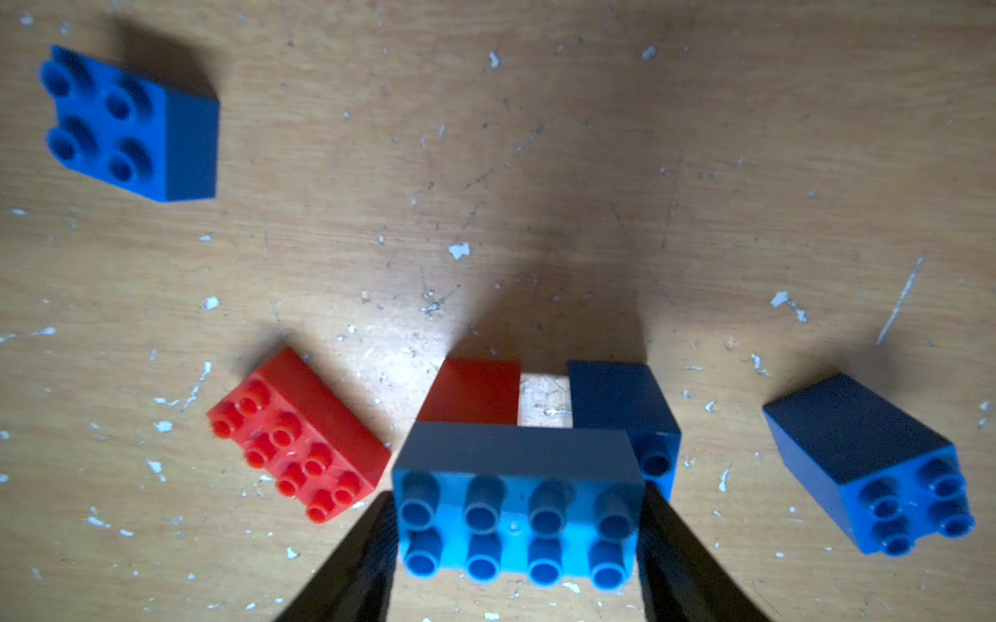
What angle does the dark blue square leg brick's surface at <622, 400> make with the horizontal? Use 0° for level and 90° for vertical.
88 deg
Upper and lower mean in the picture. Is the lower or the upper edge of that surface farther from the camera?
the upper edge
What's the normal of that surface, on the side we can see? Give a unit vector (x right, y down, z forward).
[-0.05, -0.95, -0.32]
